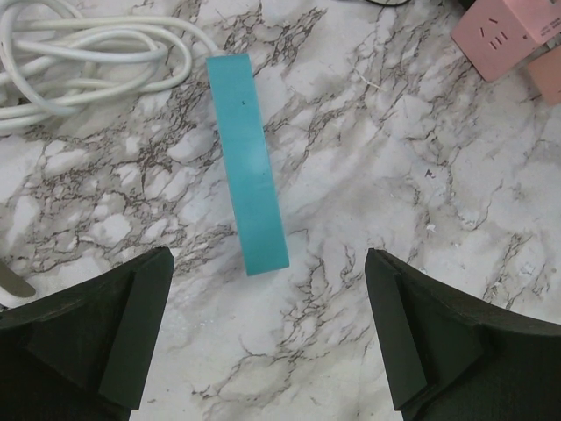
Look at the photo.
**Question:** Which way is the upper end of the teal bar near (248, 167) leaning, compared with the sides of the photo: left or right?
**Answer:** left

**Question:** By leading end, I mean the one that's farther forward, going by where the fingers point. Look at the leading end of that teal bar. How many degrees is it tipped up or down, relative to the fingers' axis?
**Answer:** up by 37 degrees

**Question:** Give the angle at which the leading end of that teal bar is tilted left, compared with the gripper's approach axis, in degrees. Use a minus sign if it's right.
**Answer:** 15

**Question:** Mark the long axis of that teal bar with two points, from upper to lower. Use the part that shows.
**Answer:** (224, 55) and (270, 271)

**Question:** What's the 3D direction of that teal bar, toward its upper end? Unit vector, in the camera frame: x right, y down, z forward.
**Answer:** [-0.21, -0.98, 0.06]

